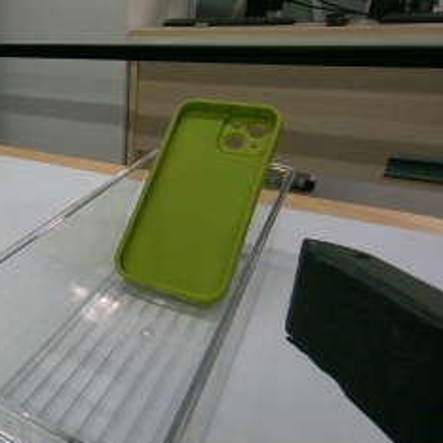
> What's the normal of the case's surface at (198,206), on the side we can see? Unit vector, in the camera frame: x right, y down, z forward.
x=0.00, y=-0.45, z=-0.89
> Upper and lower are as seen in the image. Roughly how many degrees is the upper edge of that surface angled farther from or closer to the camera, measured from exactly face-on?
farther by 29 degrees
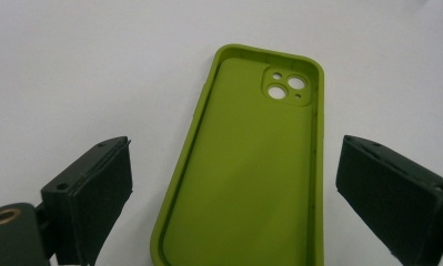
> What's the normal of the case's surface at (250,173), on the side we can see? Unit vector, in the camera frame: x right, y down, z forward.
x=0.07, y=-0.52, z=-0.85
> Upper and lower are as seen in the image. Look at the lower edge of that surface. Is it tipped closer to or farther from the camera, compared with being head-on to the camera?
closer
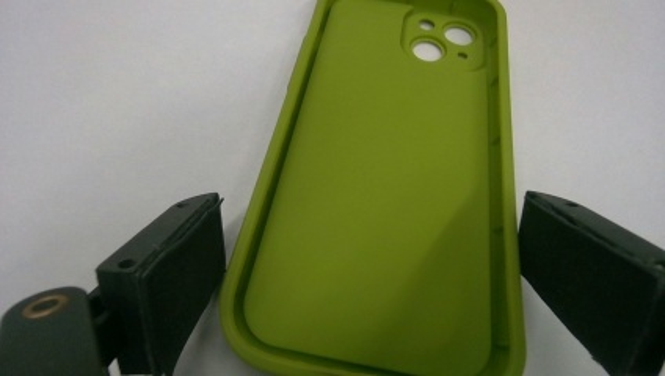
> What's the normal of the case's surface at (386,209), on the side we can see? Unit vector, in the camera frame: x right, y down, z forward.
x=0.06, y=-0.43, z=-0.90
